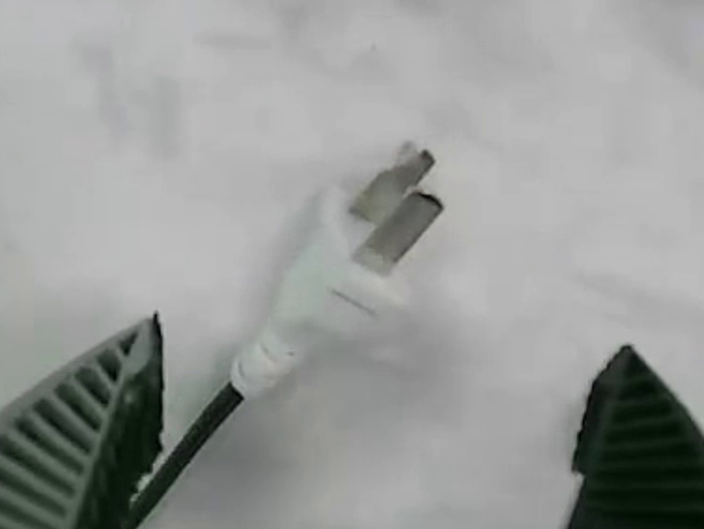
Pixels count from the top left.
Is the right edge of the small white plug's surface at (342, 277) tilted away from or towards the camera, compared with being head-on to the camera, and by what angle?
towards by 4 degrees
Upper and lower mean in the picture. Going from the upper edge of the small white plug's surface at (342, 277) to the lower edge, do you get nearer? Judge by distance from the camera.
no
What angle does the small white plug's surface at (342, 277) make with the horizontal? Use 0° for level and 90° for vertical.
2 degrees
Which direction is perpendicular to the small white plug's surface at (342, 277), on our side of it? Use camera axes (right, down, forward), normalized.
x=-0.06, y=0.42, z=-0.91
